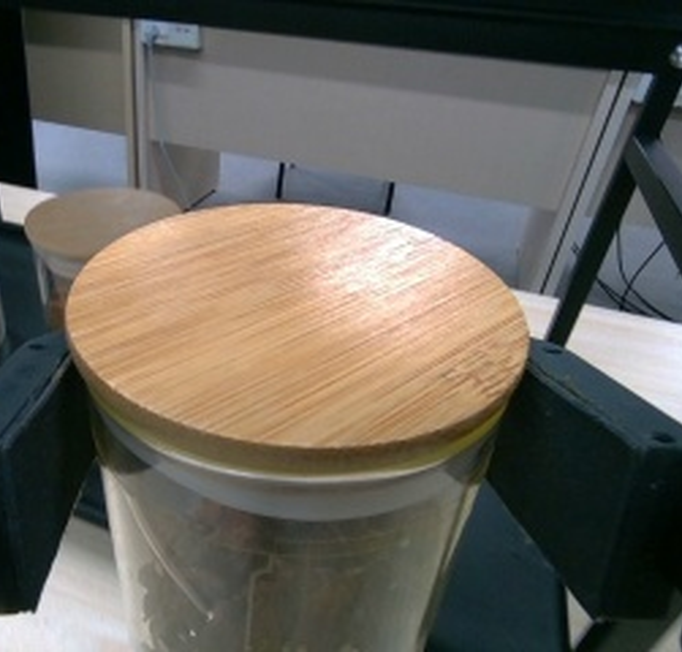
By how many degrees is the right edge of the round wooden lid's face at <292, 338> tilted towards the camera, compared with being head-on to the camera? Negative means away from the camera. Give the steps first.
Normal (right, down, forward): x=0.13, y=-0.79, z=-0.60
Result: -7
